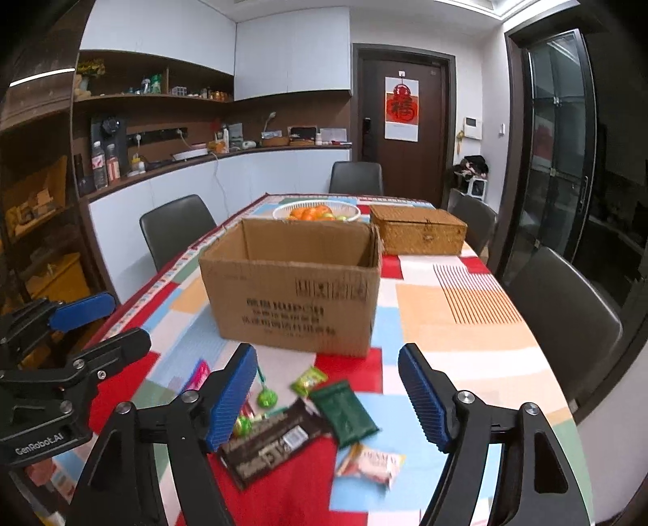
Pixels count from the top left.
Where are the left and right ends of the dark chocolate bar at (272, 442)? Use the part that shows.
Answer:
(225, 472) and (318, 409)
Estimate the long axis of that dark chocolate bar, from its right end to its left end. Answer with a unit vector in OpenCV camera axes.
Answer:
[-0.72, 0.33, -0.61]
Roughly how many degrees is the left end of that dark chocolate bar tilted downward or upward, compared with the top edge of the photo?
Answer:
downward by 34 degrees
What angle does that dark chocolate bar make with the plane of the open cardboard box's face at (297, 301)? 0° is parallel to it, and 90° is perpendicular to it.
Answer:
53 degrees
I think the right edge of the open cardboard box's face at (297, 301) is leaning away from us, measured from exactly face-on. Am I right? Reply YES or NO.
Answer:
NO
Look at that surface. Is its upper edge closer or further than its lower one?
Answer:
closer
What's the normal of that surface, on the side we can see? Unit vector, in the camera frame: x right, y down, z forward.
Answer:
[-0.17, 0.50, -0.85]
